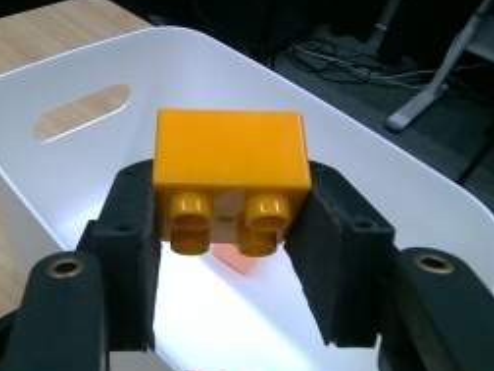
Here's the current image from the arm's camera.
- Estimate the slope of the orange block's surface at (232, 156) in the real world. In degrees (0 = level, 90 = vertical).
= 12 degrees
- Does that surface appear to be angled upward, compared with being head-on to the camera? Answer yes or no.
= yes
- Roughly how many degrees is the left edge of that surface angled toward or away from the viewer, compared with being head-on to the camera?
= 6 degrees toward
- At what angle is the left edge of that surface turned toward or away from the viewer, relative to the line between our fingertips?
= 0 degrees
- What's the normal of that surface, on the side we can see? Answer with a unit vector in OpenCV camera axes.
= (0.11, -0.55, -0.83)
